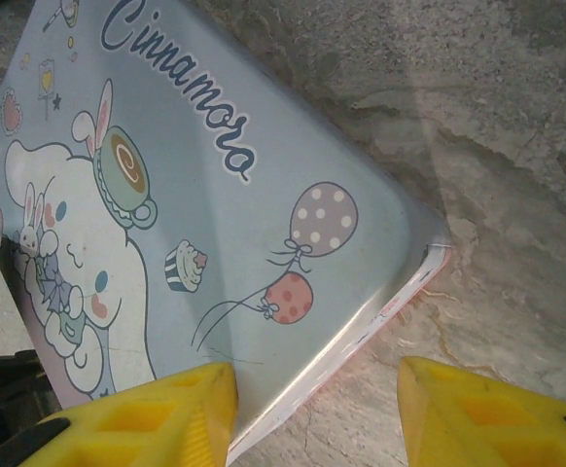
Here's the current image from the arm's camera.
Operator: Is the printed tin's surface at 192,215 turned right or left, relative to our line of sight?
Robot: left
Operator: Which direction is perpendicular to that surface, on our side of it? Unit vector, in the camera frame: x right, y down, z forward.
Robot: x=-0.53, y=-0.06, z=-0.84
